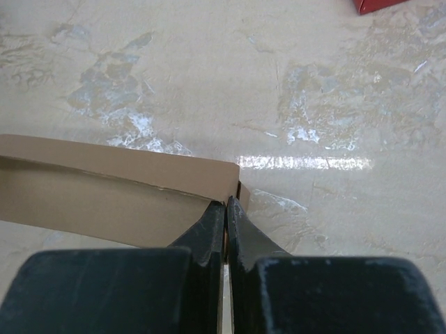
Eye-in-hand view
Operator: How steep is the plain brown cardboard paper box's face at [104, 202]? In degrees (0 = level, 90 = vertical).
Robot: 5°
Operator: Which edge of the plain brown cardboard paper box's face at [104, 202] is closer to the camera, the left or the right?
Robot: Right
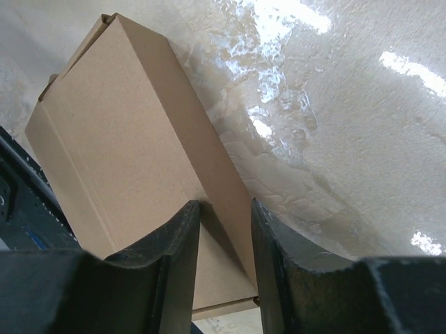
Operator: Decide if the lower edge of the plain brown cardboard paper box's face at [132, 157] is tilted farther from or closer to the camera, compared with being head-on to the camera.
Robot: Farther
